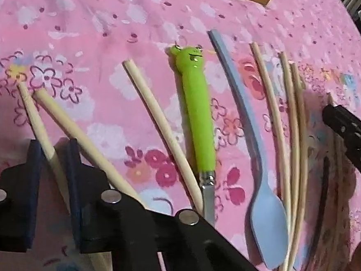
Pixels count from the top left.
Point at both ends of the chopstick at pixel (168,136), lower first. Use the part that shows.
(204,213) and (126,60)
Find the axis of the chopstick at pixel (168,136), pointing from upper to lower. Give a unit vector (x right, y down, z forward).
(0.48, 0.87, -0.05)
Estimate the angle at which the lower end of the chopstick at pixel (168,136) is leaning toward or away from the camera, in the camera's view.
5° toward
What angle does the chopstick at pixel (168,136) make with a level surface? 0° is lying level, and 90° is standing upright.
1°
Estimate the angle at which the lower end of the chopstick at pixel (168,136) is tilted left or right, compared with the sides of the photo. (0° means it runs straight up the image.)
27° right
